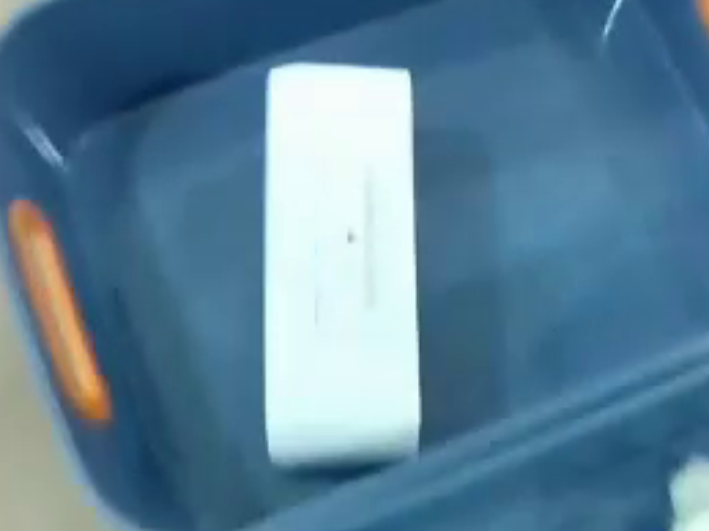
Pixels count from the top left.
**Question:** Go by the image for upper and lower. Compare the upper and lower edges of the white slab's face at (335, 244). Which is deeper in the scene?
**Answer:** upper

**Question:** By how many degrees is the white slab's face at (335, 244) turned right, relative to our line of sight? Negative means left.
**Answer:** -3

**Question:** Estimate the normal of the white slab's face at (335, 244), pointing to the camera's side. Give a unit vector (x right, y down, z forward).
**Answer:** (-0.03, -0.30, -0.95)

